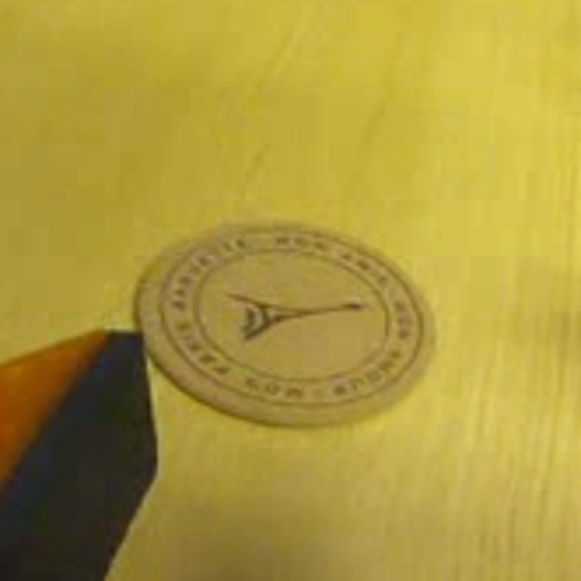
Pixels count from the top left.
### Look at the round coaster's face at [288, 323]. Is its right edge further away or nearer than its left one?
further away

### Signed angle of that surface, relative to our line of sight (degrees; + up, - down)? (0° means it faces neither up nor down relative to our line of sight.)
38

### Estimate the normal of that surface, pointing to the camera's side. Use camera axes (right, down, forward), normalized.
(0.13, -0.64, -0.76)

